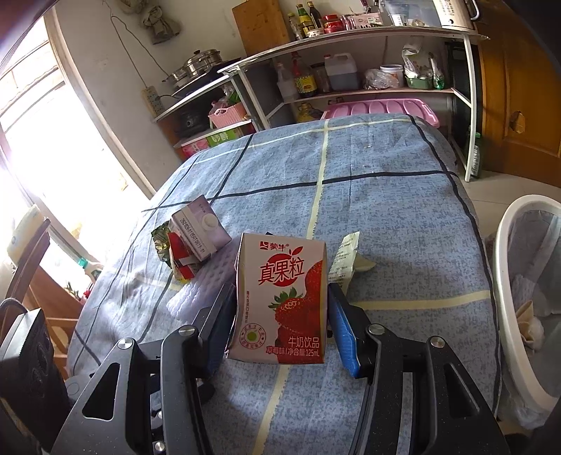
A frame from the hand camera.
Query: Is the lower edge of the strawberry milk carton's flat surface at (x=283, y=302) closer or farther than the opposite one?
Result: Closer
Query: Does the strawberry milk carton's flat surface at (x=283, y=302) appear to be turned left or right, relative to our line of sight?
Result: Right
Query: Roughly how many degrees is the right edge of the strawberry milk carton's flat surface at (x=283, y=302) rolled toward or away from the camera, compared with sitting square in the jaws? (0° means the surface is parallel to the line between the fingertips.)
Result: Away by 7°
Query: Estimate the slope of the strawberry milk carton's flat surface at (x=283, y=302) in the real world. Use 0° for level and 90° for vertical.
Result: 31°
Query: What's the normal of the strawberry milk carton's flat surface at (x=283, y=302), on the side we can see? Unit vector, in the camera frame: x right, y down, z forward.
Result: [0.13, -0.49, -0.86]
